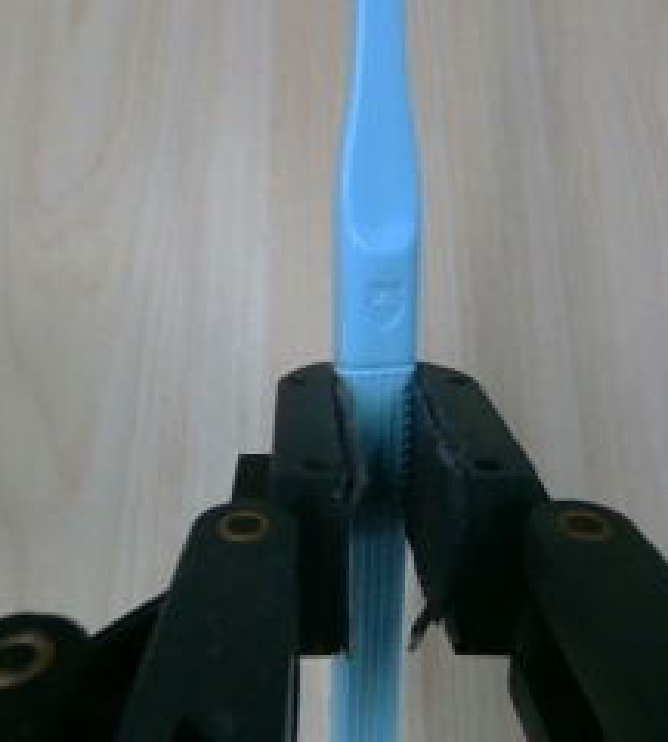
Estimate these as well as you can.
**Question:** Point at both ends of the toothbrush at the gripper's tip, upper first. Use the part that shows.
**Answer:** (380, 0) and (377, 740)

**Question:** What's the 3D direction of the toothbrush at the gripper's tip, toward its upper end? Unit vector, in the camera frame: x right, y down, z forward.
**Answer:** (-0.01, -0.98, -0.18)

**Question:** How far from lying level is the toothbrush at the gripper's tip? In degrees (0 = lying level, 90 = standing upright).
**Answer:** 26°

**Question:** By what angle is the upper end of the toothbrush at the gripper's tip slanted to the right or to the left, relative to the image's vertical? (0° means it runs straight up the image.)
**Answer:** 0°

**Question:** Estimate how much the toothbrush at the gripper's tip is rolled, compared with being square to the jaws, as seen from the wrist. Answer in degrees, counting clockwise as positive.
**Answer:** -1

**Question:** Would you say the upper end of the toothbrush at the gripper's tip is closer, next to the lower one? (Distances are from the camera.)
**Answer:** yes

